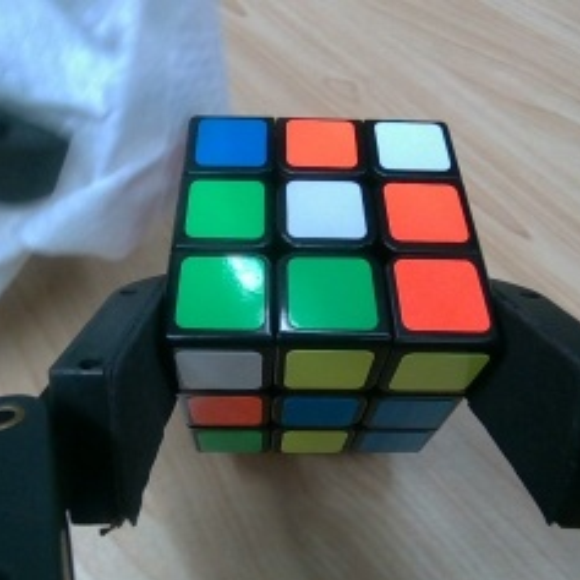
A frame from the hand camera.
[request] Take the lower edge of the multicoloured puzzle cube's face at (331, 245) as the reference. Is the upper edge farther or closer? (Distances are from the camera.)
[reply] farther
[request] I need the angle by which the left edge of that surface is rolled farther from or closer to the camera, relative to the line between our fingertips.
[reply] 1 degree closer
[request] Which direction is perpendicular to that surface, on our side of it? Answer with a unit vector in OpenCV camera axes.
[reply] [0.06, -0.53, -0.85]
